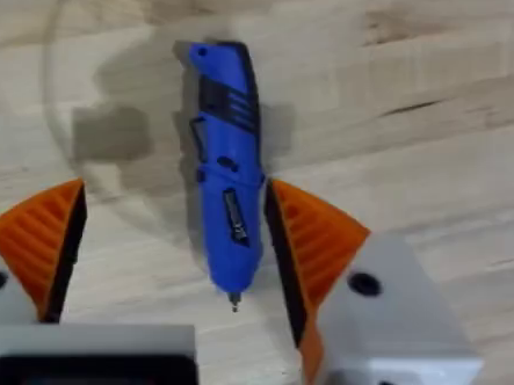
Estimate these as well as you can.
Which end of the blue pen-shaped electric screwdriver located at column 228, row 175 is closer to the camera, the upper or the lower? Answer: The upper end
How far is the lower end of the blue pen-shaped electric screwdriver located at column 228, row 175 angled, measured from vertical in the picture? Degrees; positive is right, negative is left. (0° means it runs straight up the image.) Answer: 1
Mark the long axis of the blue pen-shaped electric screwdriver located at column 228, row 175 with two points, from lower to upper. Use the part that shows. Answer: column 231, row 311 and column 225, row 40
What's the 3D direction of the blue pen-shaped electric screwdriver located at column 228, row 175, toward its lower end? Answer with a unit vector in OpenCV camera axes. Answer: [0.00, 0.96, 0.26]
